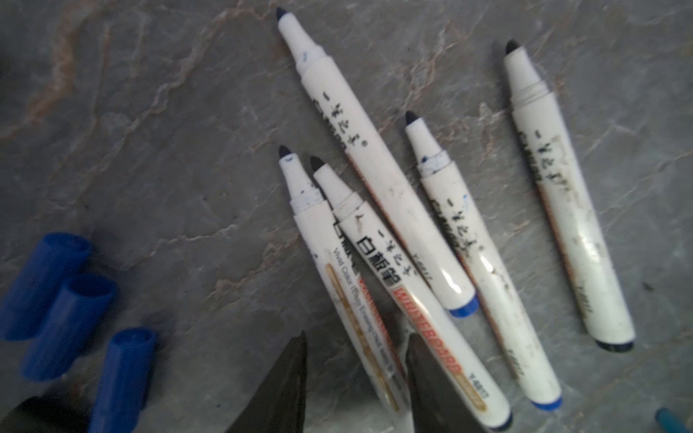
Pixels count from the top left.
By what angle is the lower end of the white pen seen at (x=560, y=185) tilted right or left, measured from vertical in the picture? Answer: 19 deg right.
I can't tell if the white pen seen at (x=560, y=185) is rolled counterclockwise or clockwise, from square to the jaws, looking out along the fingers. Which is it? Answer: Counterclockwise.
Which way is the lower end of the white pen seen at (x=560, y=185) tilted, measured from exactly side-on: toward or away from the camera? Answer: Away.
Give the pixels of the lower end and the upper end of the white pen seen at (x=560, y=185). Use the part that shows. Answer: (x=619, y=352) and (x=509, y=41)
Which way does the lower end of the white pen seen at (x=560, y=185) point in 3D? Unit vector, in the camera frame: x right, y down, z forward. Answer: x=0.41, y=0.91, z=0.08
